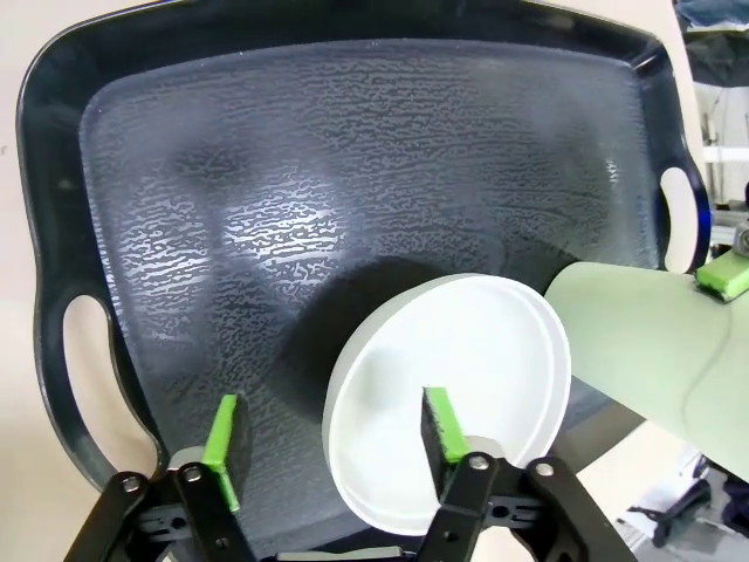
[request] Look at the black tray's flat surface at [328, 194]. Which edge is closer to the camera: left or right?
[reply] left
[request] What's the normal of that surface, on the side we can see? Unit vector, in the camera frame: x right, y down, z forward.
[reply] x=0.38, y=0.14, z=-0.91
